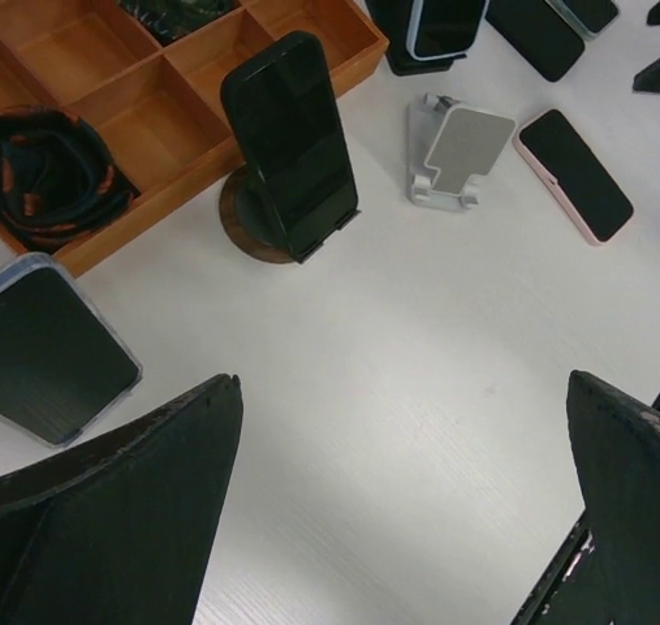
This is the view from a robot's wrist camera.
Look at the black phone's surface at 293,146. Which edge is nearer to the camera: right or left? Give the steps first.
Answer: Normal (right, down, forward): [0.68, 0.49, -0.55]
Result: left
